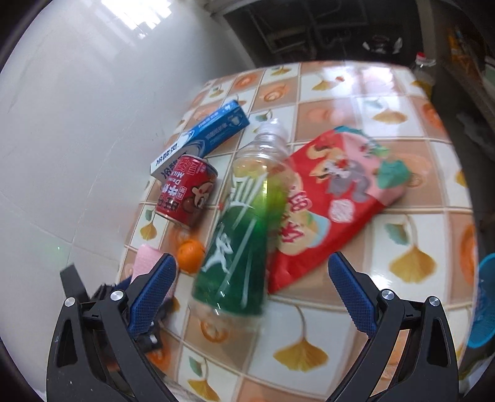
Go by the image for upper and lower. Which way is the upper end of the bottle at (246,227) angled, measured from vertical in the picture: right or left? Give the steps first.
Ends: upper (273,118); lower (219,335)
Result: Right
